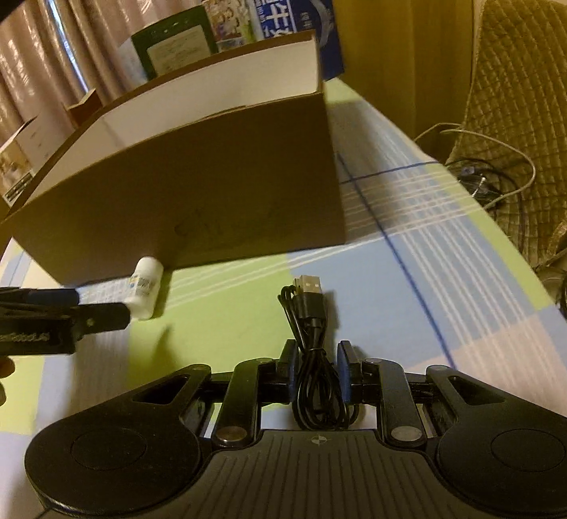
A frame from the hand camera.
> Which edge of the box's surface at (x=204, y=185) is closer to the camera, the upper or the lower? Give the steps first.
Normal (right, down, forward): x=-0.05, y=0.79, z=-0.61
Result: the upper edge
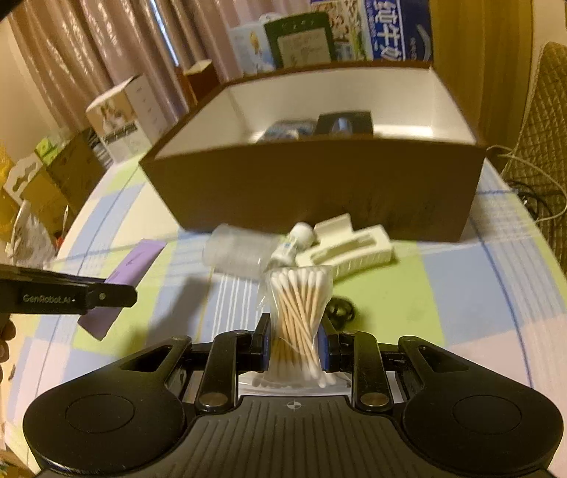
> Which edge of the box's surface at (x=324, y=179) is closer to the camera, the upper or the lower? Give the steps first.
Normal (right, down, forward): x=-0.26, y=0.77, z=-0.58
Result: the upper edge
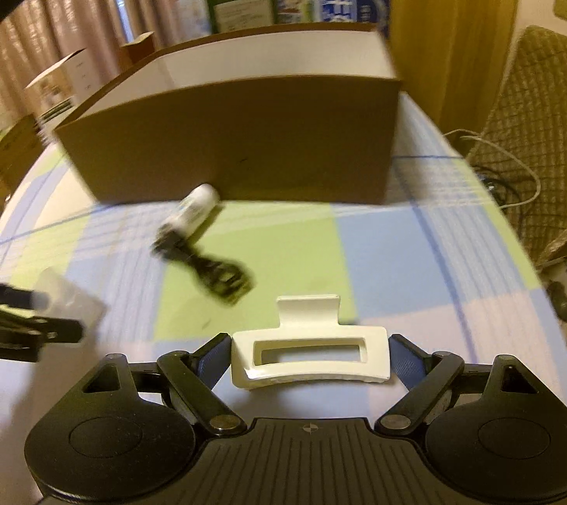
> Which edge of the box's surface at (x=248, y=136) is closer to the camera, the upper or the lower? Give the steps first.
Normal (right, down, forward): x=-0.18, y=0.81, z=-0.56
Result: the upper edge
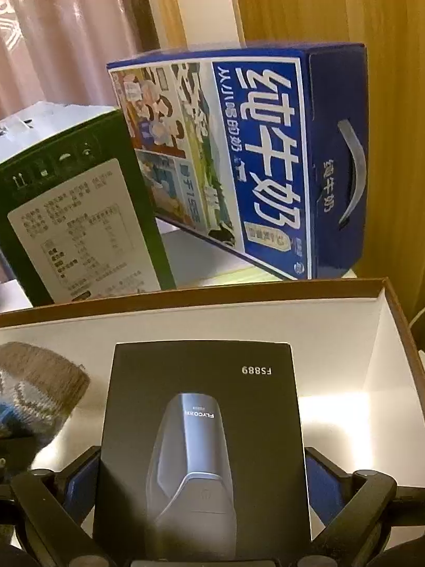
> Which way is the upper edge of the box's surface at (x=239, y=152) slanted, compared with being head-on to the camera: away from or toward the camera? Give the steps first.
Normal (right, down, forward): x=-0.73, y=0.52, z=-0.44
Result: toward the camera
